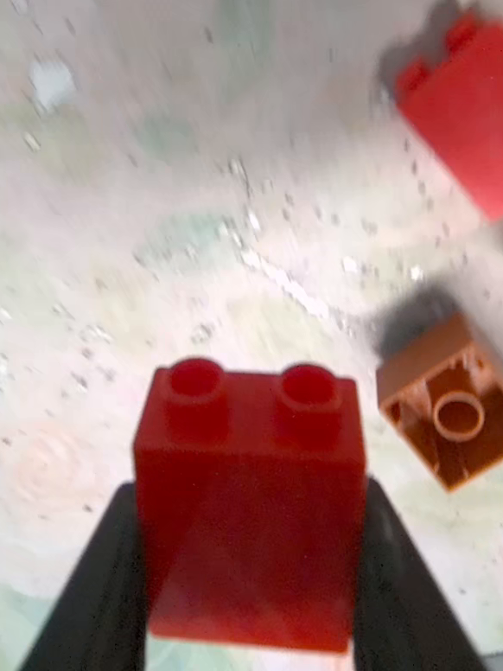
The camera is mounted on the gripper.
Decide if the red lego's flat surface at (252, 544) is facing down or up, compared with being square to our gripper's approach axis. Up.
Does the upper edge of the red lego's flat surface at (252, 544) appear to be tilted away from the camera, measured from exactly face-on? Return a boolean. False
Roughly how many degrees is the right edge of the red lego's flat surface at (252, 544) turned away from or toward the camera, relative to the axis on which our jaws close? 5° toward the camera.
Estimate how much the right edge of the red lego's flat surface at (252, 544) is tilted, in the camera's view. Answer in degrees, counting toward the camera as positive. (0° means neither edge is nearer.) 5
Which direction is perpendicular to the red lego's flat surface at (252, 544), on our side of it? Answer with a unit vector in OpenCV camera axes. x=-0.06, y=0.52, z=-0.85
